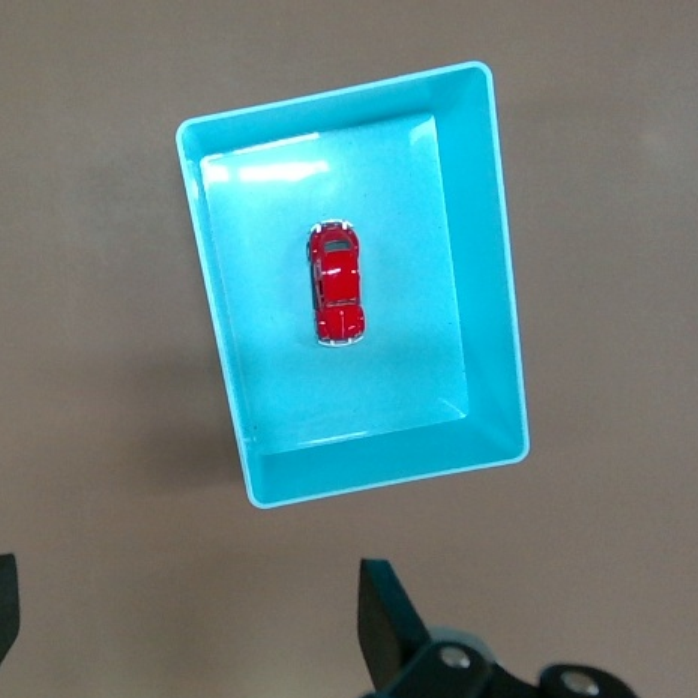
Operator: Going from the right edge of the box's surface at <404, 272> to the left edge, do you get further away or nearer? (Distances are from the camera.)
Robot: nearer
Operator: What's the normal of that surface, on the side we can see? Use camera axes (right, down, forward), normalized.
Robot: [0.18, 0.15, -0.97]
